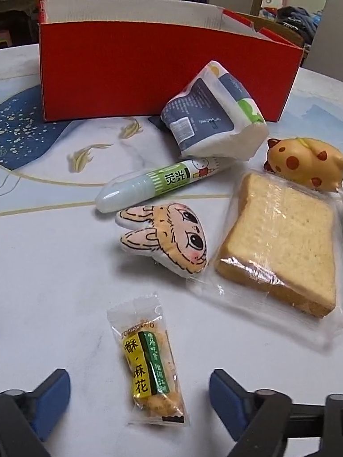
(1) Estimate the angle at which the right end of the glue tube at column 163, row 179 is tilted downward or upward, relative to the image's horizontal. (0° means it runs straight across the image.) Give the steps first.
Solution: Ends: right column 233, row 158; left column 94, row 204
Result: 18 deg up.
